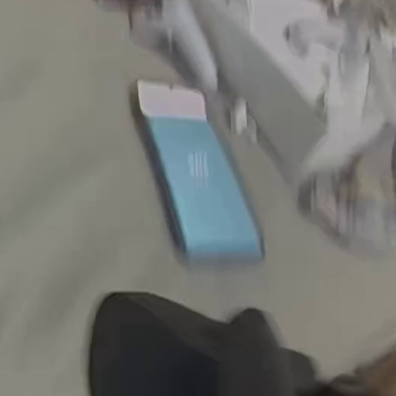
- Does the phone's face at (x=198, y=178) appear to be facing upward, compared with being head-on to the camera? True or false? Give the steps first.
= Normal (right, down, forward): (0.50, -0.61, -0.62)
Result: true
